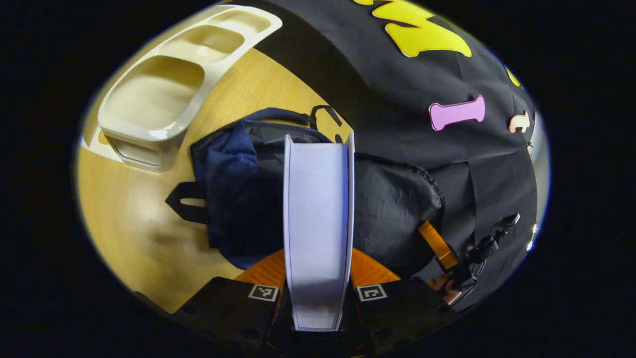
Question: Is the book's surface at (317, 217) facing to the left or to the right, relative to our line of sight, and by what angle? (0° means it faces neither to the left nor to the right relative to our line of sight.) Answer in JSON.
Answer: {"direction": "right", "degrees": 1}

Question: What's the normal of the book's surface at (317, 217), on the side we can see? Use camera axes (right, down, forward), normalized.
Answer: [0.02, -0.10, -0.99]

